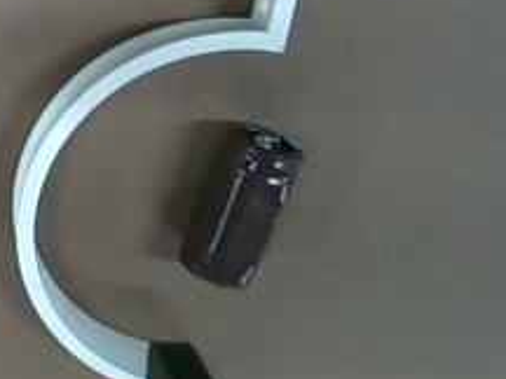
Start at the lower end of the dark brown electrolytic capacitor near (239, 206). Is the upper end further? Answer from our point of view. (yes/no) no
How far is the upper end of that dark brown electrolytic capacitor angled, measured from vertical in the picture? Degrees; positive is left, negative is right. -23
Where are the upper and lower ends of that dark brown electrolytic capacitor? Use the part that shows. (271, 131) and (206, 281)
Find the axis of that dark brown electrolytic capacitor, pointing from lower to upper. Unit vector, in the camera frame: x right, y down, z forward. x=0.38, y=-0.87, z=-0.31
